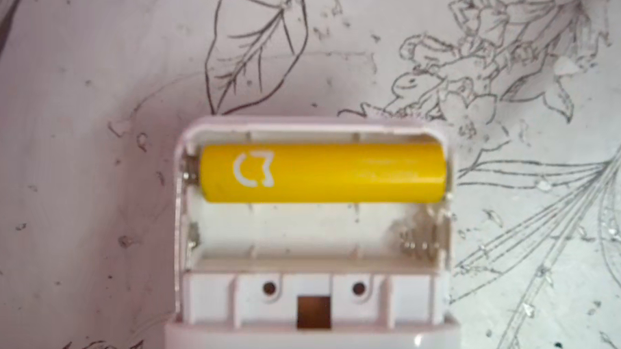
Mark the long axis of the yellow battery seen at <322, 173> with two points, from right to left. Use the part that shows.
<446, 171> and <198, 176>
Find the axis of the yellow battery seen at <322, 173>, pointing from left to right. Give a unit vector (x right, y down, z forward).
[1.00, -0.02, 0.03]
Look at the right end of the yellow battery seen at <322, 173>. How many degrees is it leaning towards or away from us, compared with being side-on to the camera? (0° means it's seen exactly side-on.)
3° away.
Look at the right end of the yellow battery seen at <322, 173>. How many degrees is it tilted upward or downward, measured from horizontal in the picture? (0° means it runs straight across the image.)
1° up.
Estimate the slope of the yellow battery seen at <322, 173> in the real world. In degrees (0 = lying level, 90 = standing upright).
2°.
